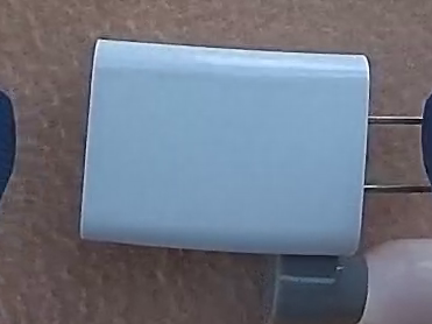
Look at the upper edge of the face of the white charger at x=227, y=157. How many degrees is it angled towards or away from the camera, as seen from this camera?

towards the camera by 2 degrees

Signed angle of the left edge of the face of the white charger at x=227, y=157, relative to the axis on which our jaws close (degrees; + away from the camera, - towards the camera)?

-2

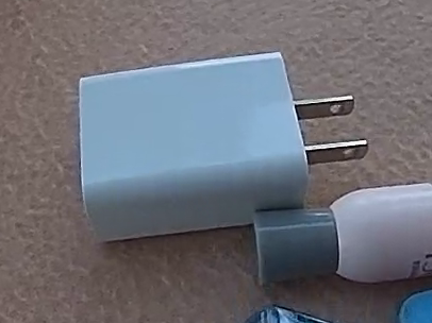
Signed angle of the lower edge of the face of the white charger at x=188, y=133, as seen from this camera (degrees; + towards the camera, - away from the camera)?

35

